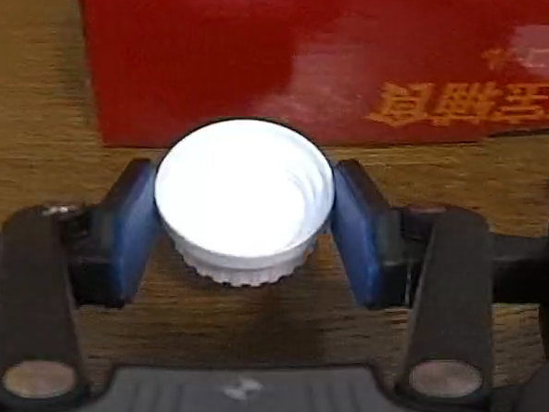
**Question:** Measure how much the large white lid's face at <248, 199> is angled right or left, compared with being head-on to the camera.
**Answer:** 1 degree right

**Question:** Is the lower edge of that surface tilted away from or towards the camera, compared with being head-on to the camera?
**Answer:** towards the camera

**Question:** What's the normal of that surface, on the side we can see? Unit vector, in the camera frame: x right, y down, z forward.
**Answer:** x=0.05, y=-0.58, z=-0.82

